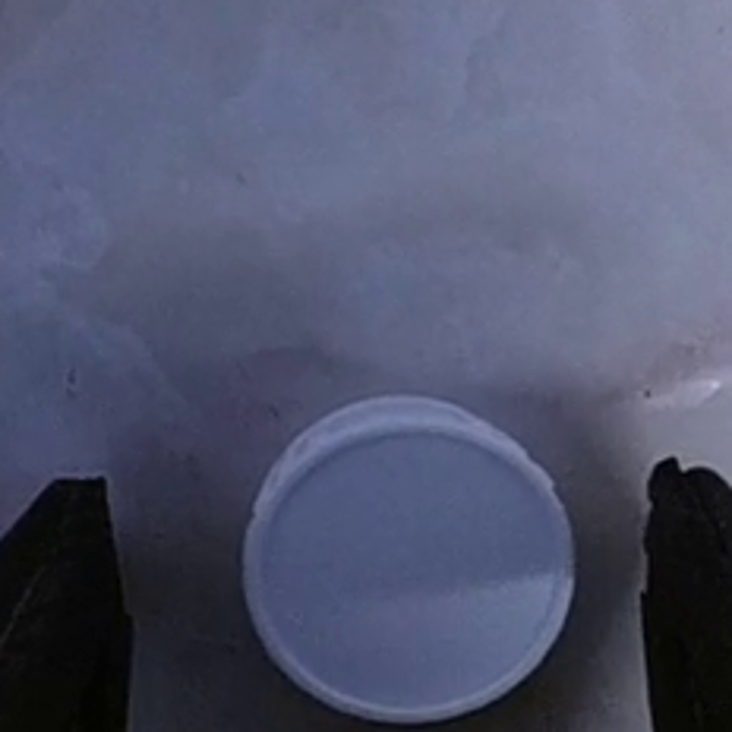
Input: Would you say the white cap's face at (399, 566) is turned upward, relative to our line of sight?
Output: No.
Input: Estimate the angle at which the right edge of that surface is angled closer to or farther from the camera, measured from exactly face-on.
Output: 3° farther from the camera.
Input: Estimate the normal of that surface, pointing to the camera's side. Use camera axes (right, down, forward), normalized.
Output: x=0.03, y=0.07, z=-1.00
